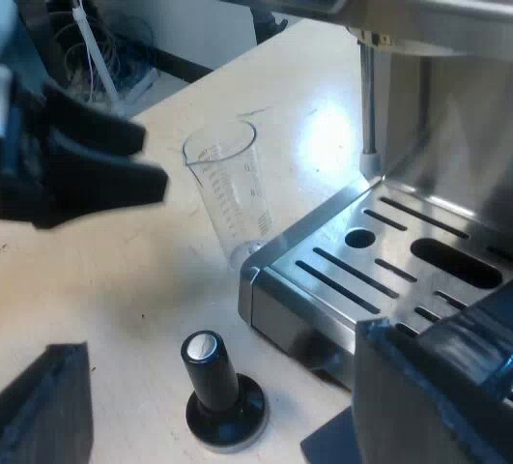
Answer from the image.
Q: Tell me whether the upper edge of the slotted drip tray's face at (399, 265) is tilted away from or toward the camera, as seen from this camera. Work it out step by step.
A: Normal (right, down, forward): [-0.17, -0.75, -0.64]
Result: away
